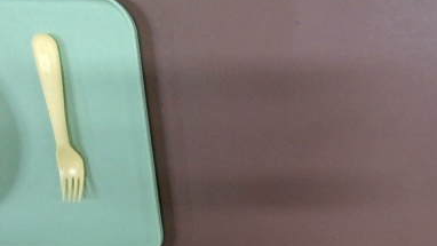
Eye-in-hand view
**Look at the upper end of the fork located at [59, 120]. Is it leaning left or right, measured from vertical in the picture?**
left

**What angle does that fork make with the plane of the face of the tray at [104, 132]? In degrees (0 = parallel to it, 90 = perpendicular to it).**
0 degrees

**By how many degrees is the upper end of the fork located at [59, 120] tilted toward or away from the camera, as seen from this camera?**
8 degrees toward

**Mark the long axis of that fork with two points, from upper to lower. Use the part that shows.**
[41, 33] and [76, 201]

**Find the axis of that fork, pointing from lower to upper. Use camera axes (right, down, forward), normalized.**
(-0.06, -0.99, -0.15)

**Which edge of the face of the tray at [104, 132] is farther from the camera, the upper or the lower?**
lower

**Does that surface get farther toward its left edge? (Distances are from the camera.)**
yes

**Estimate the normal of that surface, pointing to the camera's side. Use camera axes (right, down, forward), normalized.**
(-0.31, 0.17, -0.94)

